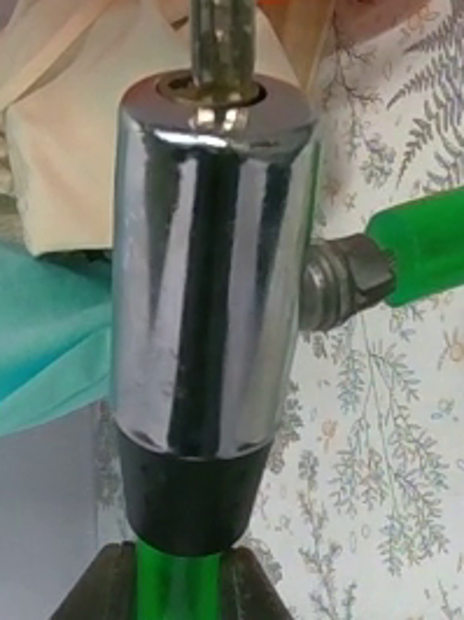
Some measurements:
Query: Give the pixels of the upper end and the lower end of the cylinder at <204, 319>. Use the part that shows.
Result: <225, 75> and <184, 552>
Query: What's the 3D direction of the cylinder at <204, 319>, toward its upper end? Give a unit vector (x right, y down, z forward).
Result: [0.09, -0.88, -0.47]
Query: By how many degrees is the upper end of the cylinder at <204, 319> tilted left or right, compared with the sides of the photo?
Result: Right by 5°
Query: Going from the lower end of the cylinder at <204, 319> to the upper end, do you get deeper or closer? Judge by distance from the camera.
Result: Closer
